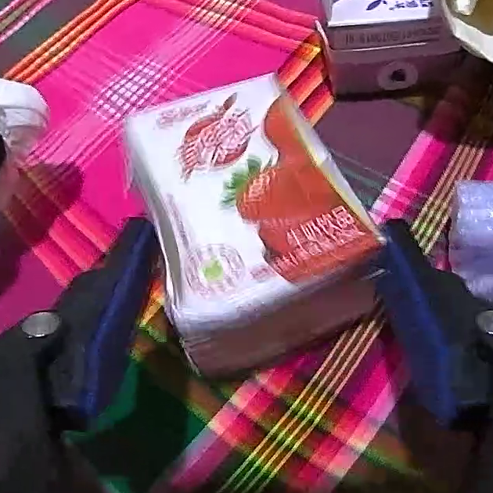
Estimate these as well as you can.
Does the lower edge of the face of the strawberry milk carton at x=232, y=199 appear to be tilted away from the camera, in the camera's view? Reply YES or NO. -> NO
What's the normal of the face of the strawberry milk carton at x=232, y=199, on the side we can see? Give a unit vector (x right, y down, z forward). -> x=-0.12, y=-0.52, z=-0.85
